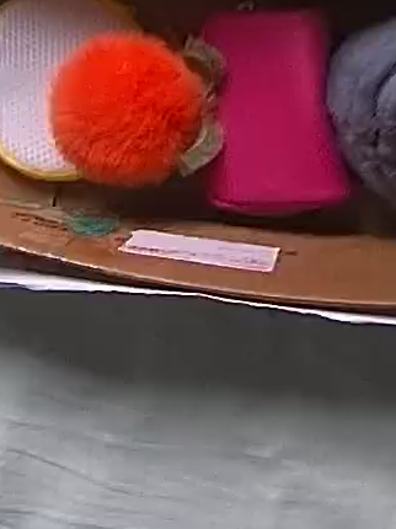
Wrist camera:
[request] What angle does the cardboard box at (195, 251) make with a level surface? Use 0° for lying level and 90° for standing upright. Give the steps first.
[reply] Ends: left (112, 236); right (278, 262)
Axis, right to left (right, down, forward): x=-0.97, y=-0.16, z=0.18
Up: x=-0.21, y=0.13, z=-0.97
Result: 0 deg.
